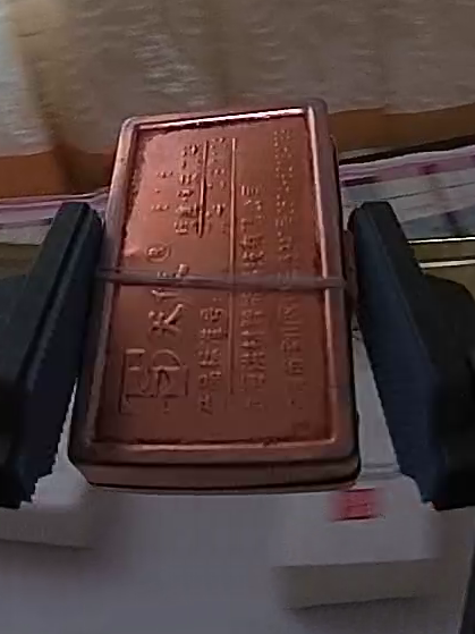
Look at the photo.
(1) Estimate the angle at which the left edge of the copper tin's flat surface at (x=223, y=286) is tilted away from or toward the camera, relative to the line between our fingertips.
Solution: 6 deg away
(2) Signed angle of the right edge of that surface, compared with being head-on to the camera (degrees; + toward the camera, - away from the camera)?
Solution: 6
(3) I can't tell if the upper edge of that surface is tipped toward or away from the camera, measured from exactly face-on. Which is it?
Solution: away
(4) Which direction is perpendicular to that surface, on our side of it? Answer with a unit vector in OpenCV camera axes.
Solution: (-0.08, -0.50, -0.86)
